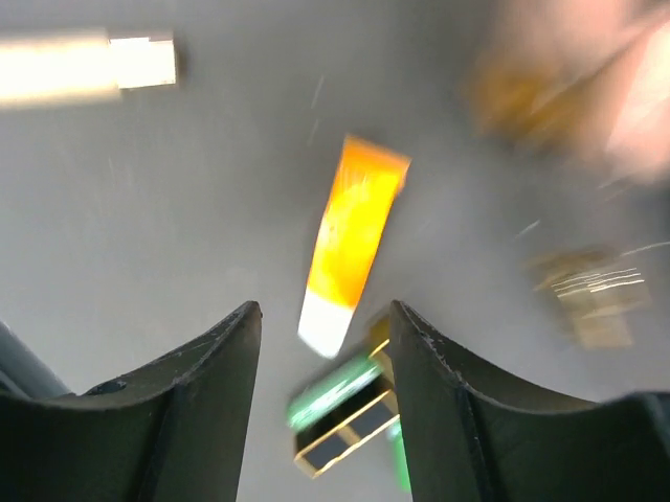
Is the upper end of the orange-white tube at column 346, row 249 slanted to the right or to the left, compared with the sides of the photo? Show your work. Ends: upper column 378, row 144; lower column 314, row 354
Result: To the right.
